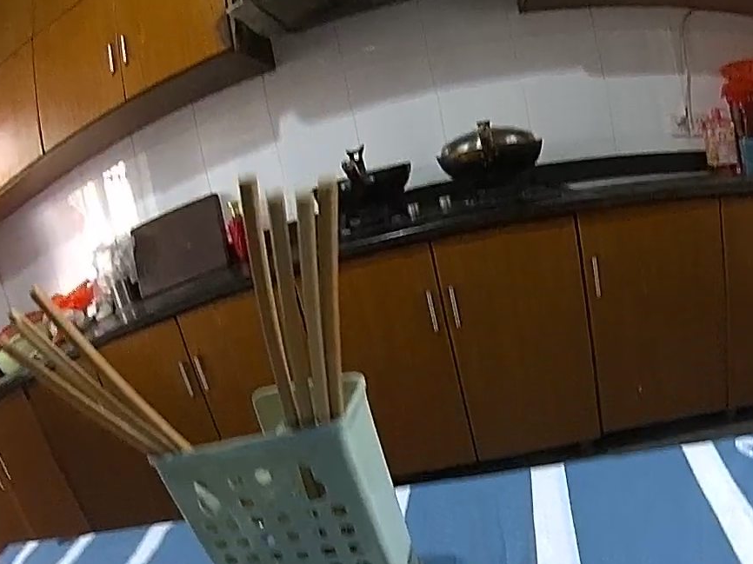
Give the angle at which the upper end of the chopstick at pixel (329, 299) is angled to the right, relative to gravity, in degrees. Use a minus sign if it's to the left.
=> 11
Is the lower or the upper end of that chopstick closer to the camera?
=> Upper
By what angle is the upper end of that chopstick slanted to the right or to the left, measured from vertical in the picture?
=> 2° left
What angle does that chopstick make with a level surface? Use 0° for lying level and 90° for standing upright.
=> 61°
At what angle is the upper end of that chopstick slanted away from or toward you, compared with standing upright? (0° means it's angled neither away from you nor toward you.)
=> 27° toward
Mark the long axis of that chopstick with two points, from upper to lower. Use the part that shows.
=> (328, 180) and (336, 418)
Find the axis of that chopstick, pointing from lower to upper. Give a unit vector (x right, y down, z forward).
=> (0.02, -0.83, -0.56)
